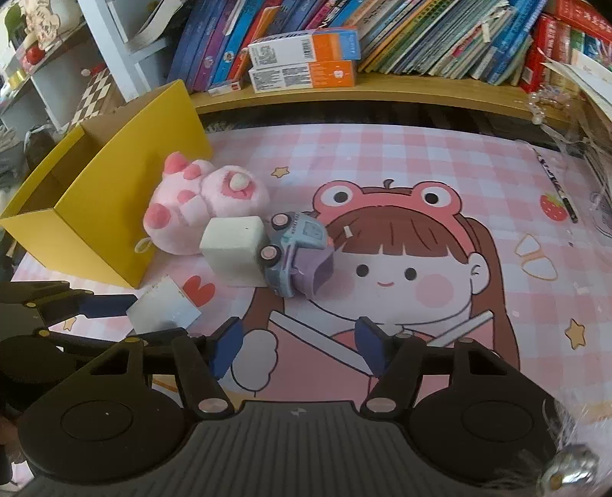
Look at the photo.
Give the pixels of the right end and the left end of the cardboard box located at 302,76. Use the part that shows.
355,74 and 250,83
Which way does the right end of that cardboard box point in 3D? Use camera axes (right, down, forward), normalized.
(0.96, 0.09, -0.26)
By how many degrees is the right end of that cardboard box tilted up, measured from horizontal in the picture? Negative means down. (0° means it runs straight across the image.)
5
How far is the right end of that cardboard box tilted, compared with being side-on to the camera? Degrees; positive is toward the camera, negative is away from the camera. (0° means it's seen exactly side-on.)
16
